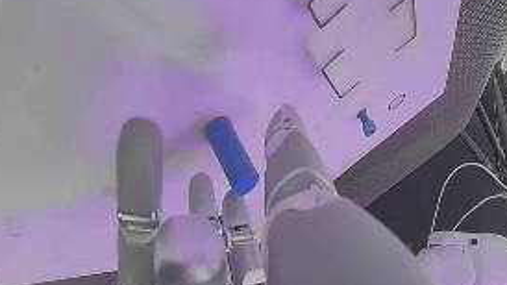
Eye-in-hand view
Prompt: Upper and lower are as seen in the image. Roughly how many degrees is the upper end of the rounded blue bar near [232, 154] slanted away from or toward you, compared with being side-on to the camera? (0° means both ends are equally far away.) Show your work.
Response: Ends: upper [214, 119]; lower [250, 189]
Axis, lower to upper (right, down, forward): [-0.48, -0.67, 0.57]
Result: 36° away from me

